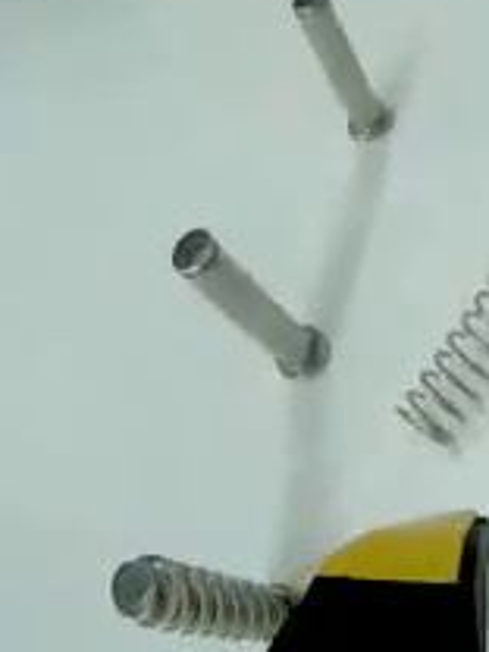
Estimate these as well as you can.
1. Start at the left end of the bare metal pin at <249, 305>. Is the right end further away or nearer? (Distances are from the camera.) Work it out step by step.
Ends: right <320, 370>; left <180, 238>
Axis, left to right (right, down, forward): [0.51, 0.43, 0.74]
Result: further away
